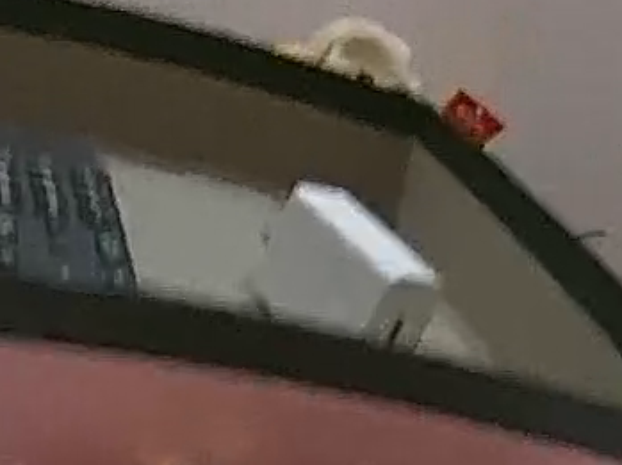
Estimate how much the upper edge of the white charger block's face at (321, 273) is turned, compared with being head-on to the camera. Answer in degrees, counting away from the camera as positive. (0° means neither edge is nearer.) 12
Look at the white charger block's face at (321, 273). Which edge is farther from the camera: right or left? the left edge
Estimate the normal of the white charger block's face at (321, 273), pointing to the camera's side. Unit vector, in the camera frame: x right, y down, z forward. x=-0.74, y=-0.16, z=-0.66
